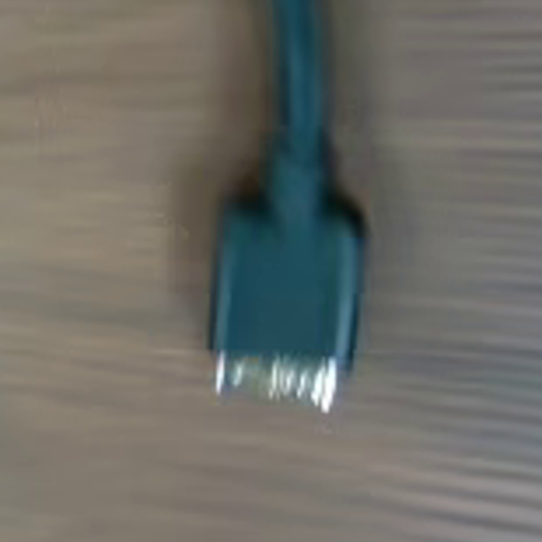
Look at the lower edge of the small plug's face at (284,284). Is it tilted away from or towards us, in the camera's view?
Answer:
Away.
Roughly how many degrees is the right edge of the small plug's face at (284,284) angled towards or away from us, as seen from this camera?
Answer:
Away by 1 degree.
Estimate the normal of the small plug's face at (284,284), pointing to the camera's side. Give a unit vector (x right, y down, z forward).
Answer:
x=0.00, y=0.44, z=-0.90
